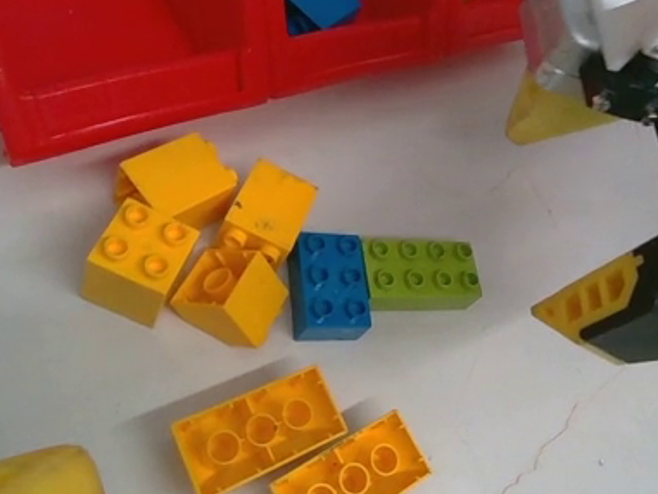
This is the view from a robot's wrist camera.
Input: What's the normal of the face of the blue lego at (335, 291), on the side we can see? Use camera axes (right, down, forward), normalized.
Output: [0.34, -0.44, -0.83]
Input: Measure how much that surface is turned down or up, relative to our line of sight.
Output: up by 25°
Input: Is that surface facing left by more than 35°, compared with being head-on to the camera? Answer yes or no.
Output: no
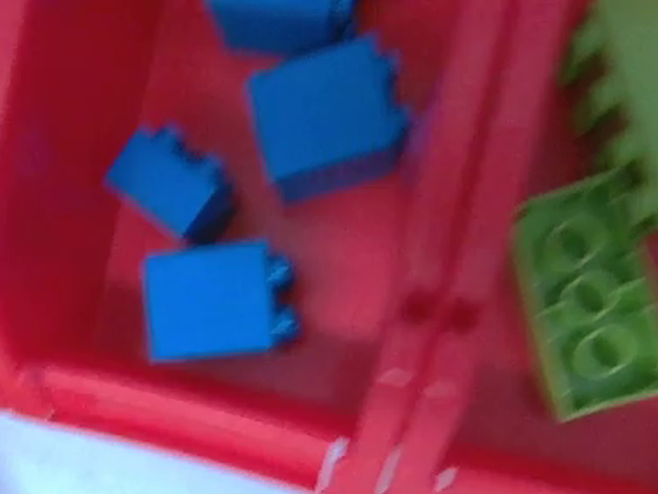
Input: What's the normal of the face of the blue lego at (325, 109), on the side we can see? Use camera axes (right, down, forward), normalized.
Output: [-0.04, -0.15, -0.99]
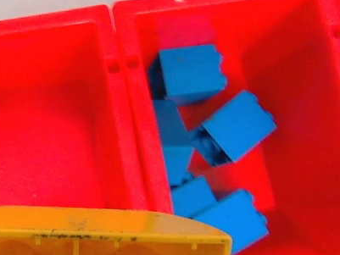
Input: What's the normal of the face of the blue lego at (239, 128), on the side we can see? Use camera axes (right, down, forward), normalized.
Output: [0.26, -0.23, -0.94]
